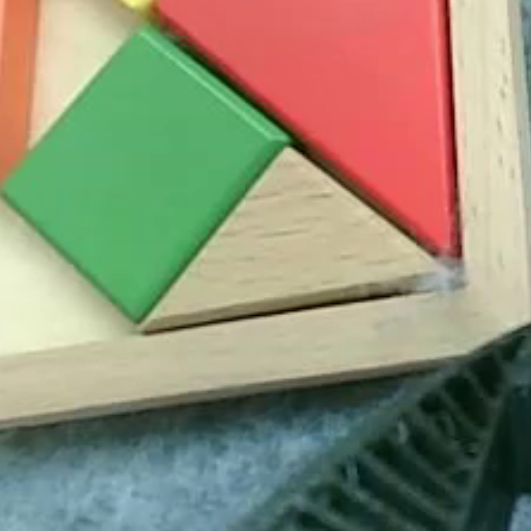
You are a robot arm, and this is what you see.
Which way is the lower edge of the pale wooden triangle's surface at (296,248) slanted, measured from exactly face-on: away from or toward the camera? Toward
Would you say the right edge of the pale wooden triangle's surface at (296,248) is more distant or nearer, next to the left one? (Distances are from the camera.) Nearer
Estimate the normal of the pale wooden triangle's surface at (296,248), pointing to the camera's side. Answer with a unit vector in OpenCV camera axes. (-0.47, -0.18, -0.86)
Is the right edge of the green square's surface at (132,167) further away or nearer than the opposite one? Nearer
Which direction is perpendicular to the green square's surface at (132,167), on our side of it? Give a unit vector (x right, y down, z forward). (-0.49, -0.19, -0.85)
